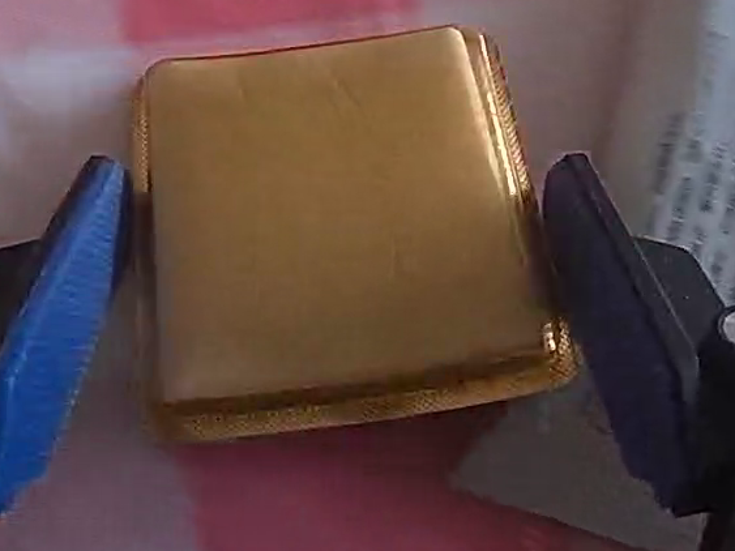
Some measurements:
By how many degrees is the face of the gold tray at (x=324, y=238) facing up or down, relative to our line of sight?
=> 18° up
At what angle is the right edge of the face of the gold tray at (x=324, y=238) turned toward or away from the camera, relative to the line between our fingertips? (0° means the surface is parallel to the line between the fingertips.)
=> 5° toward
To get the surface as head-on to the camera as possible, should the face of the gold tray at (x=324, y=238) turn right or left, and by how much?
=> turn it 6° right
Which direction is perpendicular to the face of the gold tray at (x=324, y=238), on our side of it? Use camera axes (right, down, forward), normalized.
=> x=-0.05, y=-0.26, z=-0.96
